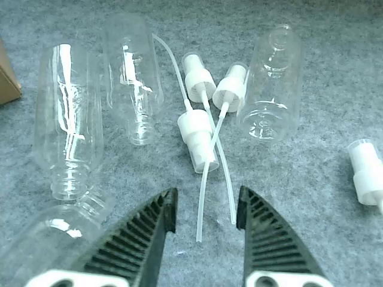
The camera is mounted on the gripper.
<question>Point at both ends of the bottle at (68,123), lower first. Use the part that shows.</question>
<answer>(67,200) and (69,44)</answer>
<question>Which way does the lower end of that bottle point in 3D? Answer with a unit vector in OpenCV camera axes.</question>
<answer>(0.15, 0.92, -0.35)</answer>
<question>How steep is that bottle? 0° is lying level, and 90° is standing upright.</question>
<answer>10 degrees</answer>
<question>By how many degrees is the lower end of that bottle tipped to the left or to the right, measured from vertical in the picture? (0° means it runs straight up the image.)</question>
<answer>left by 1 degree</answer>
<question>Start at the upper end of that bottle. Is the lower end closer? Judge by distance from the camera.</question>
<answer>yes</answer>
